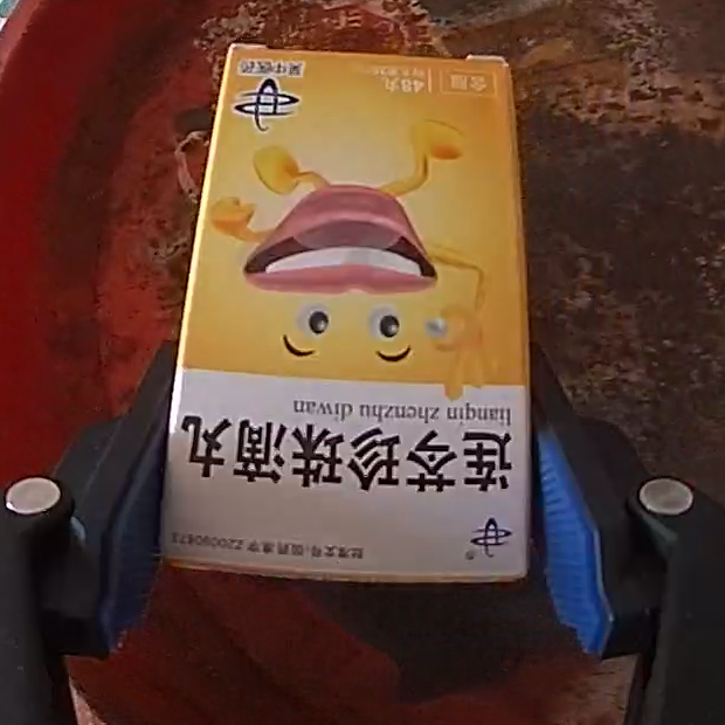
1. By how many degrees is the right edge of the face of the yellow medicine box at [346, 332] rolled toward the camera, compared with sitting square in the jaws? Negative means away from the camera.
0
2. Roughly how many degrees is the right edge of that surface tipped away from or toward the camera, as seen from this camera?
1° away
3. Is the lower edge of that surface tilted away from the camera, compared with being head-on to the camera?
No
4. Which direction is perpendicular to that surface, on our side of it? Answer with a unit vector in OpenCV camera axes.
(0.03, -0.23, -0.97)
